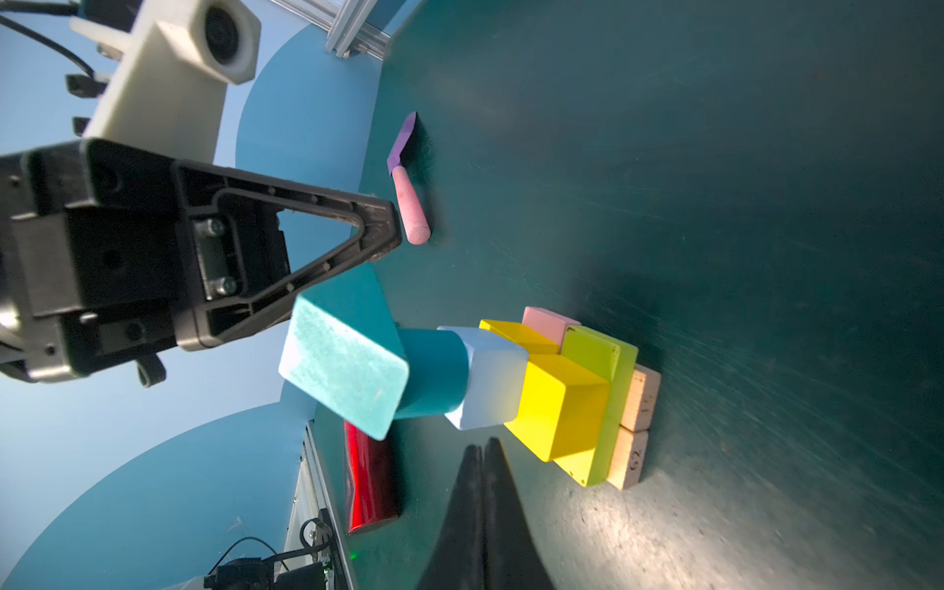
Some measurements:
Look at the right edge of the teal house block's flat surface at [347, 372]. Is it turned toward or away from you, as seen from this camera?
Toward me.
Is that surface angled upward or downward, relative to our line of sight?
Downward.
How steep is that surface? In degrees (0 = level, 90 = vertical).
46 deg.
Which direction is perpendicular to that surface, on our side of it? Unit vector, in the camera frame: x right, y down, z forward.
x=-0.21, y=0.20, z=-0.96
